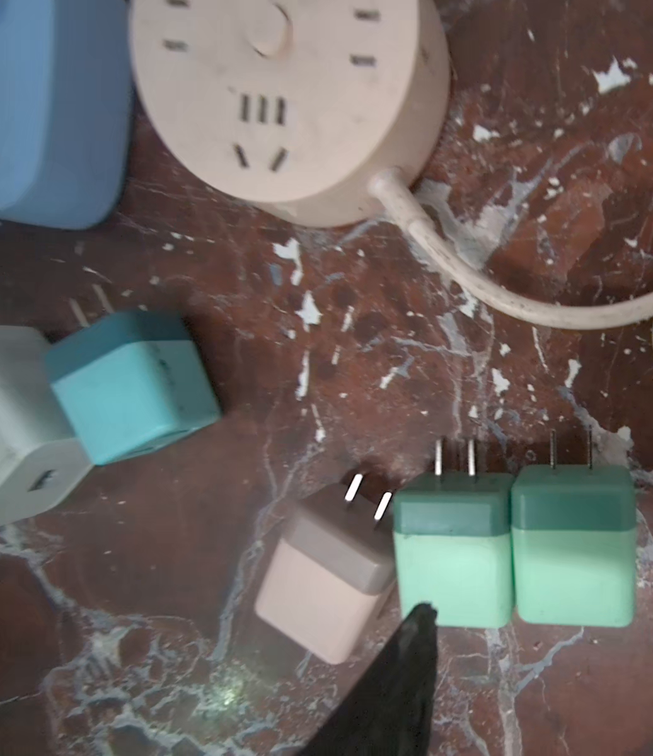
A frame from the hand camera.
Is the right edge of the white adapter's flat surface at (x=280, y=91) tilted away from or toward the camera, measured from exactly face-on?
toward the camera
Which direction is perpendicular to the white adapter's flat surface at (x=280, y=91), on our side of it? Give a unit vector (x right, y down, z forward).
(-0.56, 0.08, -0.82)
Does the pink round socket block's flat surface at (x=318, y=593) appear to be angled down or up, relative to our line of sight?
down
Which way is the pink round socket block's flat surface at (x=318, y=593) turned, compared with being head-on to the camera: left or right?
left
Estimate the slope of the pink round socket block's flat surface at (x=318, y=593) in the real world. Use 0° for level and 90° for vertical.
2°
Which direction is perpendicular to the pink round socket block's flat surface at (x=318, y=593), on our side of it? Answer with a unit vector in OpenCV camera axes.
(-0.55, 0.11, -0.83)
